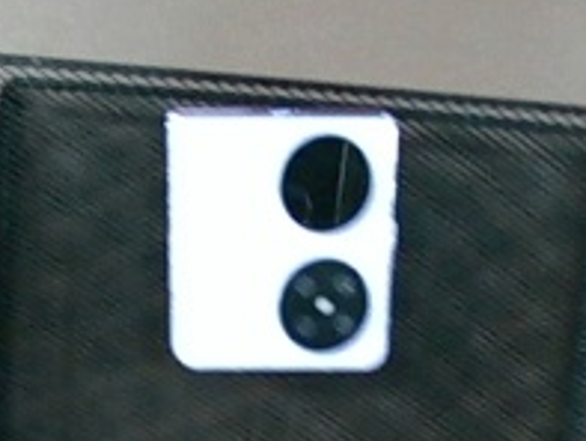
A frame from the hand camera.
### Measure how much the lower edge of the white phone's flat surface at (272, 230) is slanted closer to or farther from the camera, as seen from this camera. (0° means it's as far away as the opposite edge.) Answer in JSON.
{"direction": "none", "degrees": 0}

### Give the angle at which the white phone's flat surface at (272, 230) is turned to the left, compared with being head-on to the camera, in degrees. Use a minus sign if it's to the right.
-2

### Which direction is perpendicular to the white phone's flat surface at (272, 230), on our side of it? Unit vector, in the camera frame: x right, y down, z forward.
x=0.05, y=0.00, z=-1.00

